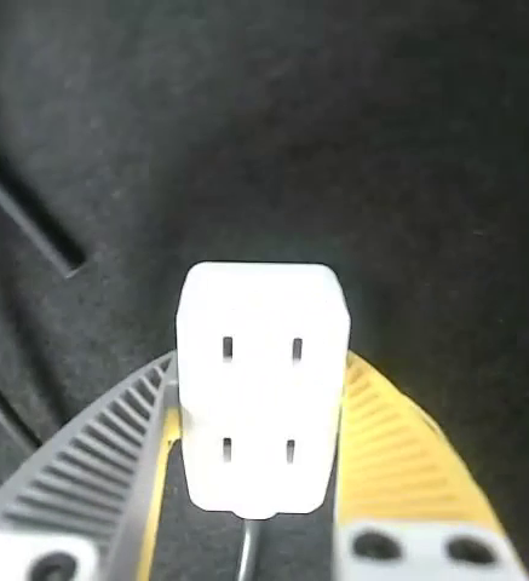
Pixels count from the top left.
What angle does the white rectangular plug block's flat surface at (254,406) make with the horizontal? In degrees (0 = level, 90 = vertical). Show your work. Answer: Normal (right, down, forward): [0.01, 0.43, -0.90]
Up: [0.02, 0.36, -0.93]
Result: 5 degrees.
